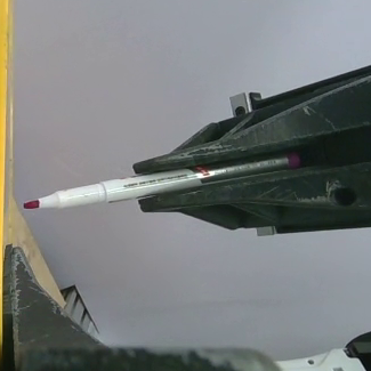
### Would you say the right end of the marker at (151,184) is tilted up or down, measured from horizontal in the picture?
up

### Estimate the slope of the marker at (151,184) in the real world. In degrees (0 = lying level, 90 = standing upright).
63°

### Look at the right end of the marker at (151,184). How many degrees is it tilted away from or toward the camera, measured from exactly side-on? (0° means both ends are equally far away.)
away from the camera by 19°

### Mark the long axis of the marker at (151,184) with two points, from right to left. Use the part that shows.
(300,160) and (23,205)

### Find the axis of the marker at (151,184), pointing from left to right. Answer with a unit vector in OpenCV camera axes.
[0.92, -0.16, 0.36]

